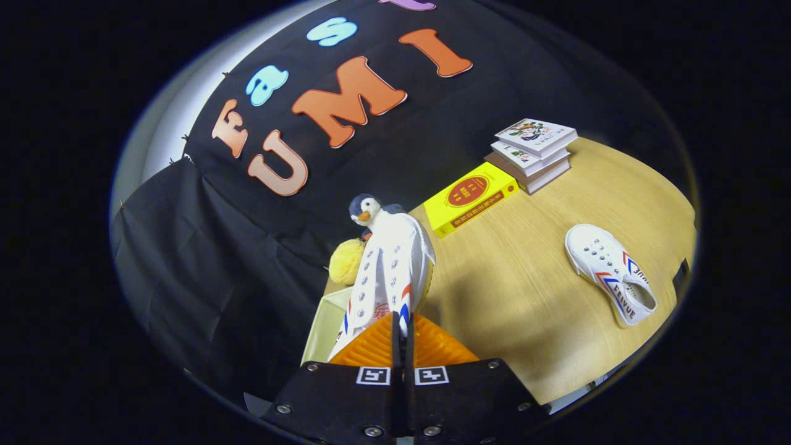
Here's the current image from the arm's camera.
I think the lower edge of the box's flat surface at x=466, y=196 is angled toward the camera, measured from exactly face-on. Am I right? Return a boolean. true
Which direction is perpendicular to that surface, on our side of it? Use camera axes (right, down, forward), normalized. (-0.63, -0.63, -0.46)
